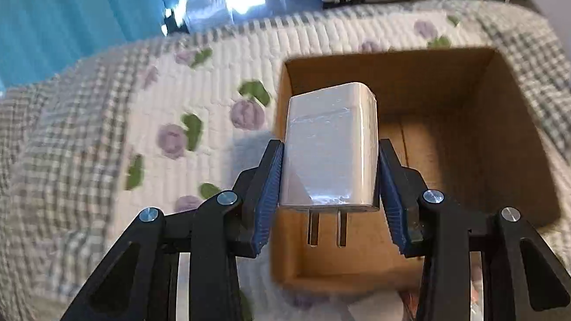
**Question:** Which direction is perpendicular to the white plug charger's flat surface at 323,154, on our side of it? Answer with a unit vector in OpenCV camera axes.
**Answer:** [-0.50, -0.31, -0.81]

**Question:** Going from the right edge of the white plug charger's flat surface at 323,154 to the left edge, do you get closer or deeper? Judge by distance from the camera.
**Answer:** deeper

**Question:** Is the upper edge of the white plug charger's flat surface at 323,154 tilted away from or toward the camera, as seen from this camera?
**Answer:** away

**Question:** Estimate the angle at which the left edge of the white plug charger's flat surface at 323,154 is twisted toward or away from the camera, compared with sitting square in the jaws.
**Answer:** away by 23 degrees

